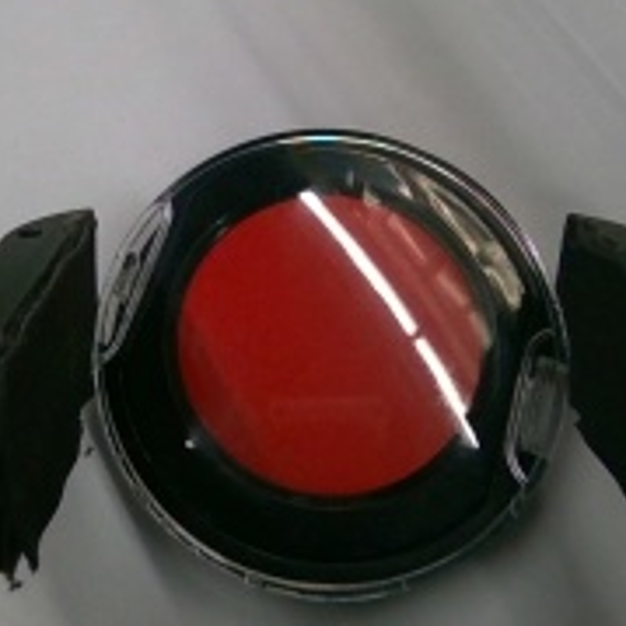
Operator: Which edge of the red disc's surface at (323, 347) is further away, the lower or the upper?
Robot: The upper edge
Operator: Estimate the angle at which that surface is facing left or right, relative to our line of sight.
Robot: Right by 2 degrees
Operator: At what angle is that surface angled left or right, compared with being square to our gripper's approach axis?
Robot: Left by 5 degrees
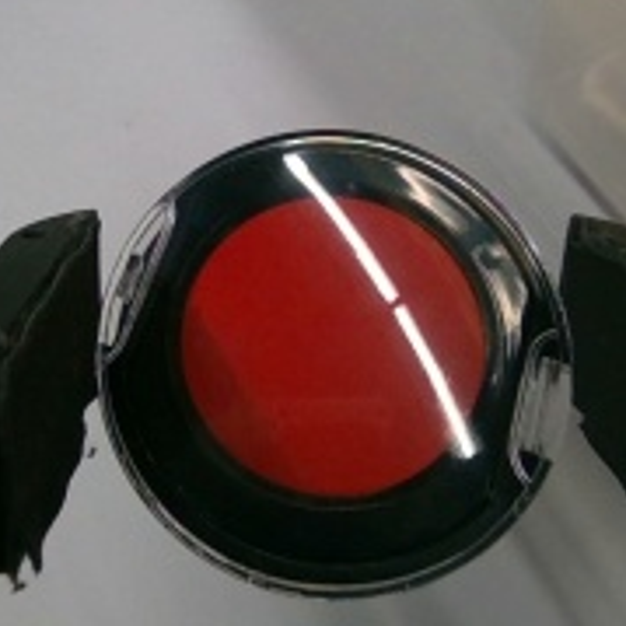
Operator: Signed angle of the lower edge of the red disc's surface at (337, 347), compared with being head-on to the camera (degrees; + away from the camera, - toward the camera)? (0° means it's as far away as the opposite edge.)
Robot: -8
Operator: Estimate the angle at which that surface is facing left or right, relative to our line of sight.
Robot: Right by 2 degrees
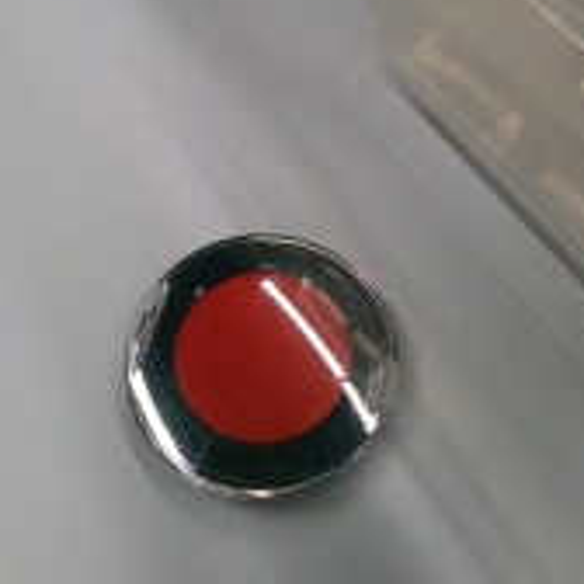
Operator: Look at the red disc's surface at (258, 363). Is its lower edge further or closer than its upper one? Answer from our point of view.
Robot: Closer
